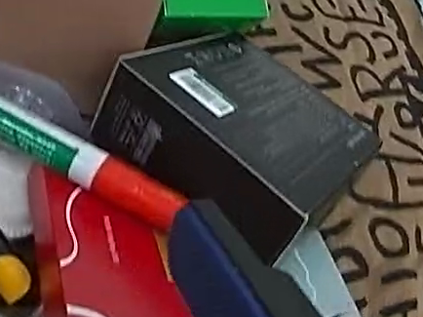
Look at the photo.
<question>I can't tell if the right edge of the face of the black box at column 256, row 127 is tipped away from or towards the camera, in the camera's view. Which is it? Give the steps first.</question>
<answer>Normal (right, down, forward): x=0.43, y=-0.74, z=-0.53
Result: away</answer>
